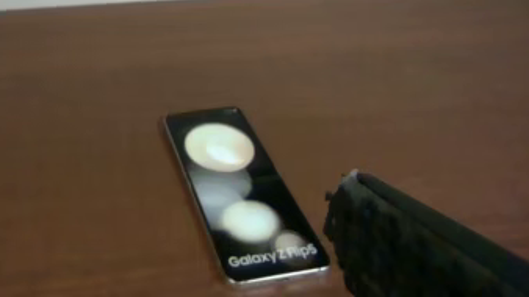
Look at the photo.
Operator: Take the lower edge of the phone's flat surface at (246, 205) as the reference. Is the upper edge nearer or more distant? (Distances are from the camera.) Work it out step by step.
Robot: Normal (right, down, forward): [0.14, -0.74, -0.66]
Result: more distant
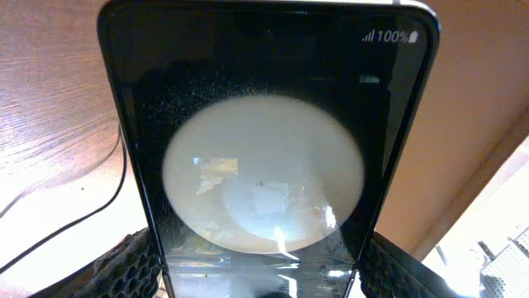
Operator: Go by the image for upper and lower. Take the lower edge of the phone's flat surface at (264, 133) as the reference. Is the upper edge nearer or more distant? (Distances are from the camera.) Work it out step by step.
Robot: Normal (right, down, forward): [-0.01, 0.47, -0.88]
Result: nearer
